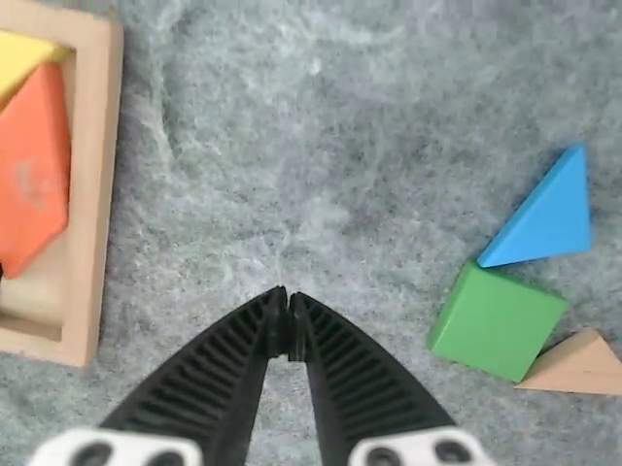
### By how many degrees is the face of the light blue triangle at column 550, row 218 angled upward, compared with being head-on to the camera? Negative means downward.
-17

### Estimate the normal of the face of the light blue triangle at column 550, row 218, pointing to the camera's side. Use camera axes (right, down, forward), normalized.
(-0.11, 0.31, -0.95)

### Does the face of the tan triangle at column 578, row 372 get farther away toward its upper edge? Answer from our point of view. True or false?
false

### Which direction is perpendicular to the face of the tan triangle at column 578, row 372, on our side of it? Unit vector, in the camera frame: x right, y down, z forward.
(-0.04, 0.35, -0.93)

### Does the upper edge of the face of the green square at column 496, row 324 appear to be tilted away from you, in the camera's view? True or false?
false

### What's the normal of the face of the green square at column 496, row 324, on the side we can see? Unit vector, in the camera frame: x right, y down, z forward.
(-0.07, 0.32, -0.95)

